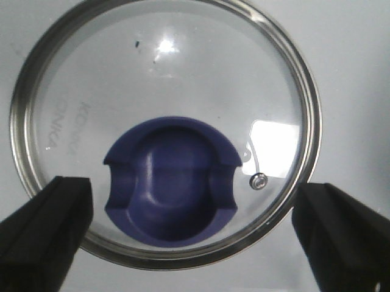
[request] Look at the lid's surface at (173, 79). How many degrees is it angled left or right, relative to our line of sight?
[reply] 0 degrees
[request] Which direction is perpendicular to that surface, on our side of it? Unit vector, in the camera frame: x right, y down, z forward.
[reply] x=0.07, y=0.35, z=-0.93
